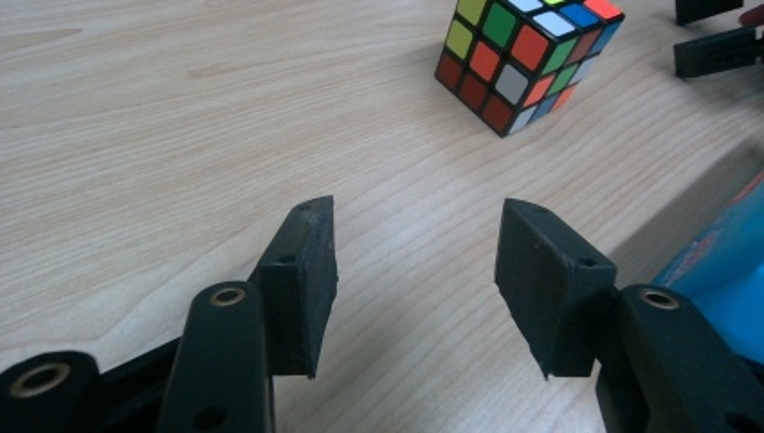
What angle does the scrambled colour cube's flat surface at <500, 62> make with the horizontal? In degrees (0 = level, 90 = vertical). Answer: 90°
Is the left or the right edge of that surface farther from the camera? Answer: the left edge
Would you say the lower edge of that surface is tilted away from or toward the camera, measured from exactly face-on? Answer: away
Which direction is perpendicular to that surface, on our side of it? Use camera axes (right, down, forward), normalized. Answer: x=-0.78, y=0.44, z=-0.45
